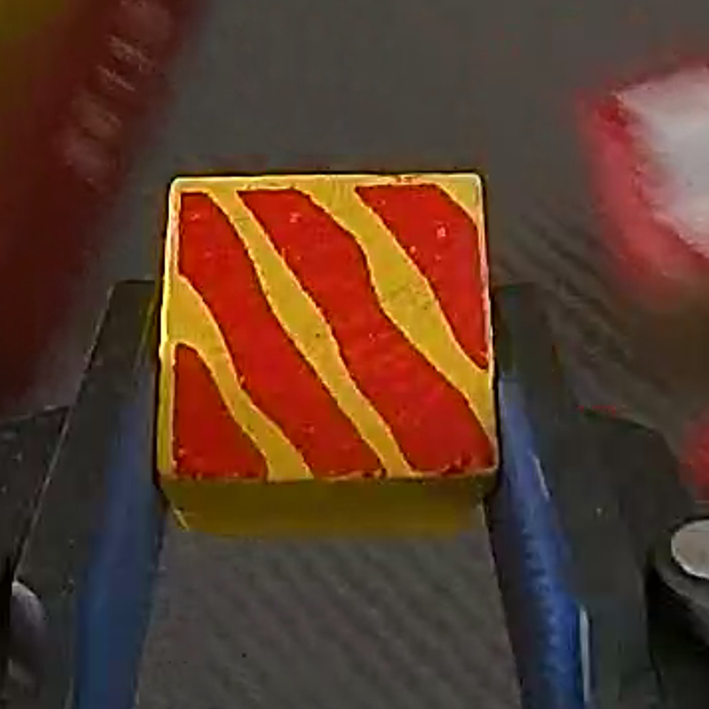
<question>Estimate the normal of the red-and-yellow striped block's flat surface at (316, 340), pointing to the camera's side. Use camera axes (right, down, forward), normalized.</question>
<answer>(0.01, -0.43, -0.90)</answer>
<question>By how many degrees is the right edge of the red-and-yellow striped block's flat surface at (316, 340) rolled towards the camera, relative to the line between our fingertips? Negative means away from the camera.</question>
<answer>1</answer>
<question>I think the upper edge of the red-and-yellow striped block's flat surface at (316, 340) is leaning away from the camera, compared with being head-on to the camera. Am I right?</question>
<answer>yes</answer>
